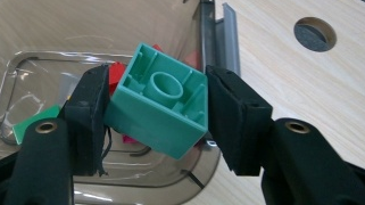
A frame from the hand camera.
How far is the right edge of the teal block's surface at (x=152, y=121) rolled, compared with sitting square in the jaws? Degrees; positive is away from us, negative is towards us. -17
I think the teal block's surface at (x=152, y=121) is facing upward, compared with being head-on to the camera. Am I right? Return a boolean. false
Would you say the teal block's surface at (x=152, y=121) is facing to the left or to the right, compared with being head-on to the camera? left
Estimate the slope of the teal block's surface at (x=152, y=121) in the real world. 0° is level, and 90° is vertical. 56°
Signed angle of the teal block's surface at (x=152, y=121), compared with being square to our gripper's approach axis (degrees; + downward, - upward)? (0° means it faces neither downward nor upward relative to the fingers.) 14
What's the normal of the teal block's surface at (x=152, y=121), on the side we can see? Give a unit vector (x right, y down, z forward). x=-0.15, y=0.61, z=-0.78
